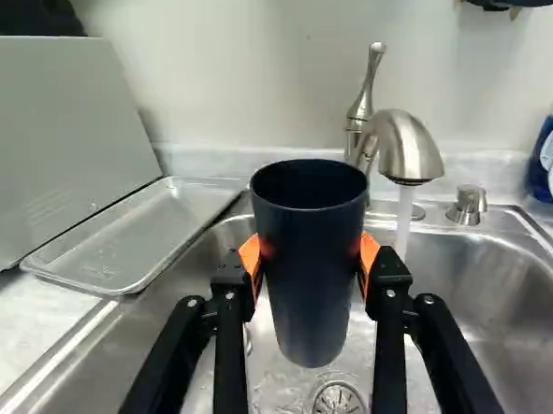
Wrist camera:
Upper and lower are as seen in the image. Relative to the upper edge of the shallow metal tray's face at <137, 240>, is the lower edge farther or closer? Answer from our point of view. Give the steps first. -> Normal (right, down, forward): x=-0.12, y=-0.85, z=-0.52
Result: Closer
